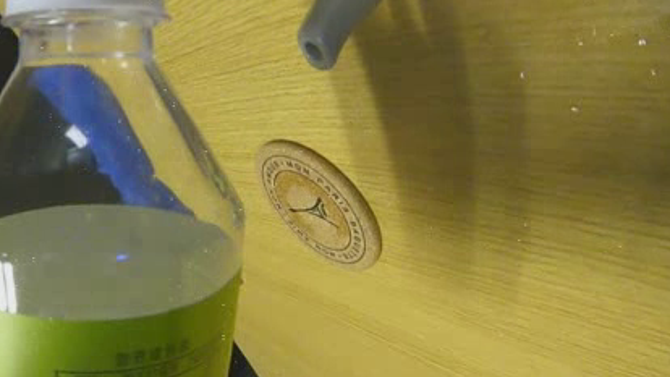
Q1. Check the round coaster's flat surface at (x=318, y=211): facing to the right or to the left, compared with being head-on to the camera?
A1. Left.

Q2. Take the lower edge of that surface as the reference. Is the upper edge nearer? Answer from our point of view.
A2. Yes.

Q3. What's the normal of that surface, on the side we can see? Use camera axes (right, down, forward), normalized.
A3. x=-0.62, y=0.60, z=-0.51

